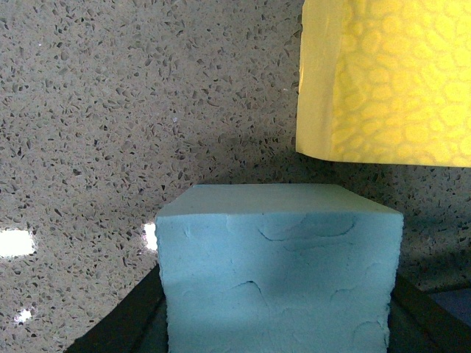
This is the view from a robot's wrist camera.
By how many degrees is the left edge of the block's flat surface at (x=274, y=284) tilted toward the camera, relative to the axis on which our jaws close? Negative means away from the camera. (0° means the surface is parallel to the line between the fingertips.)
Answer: 0
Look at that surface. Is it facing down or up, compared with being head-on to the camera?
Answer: Down
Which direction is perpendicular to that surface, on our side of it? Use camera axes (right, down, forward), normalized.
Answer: x=0.01, y=0.16, z=-0.99
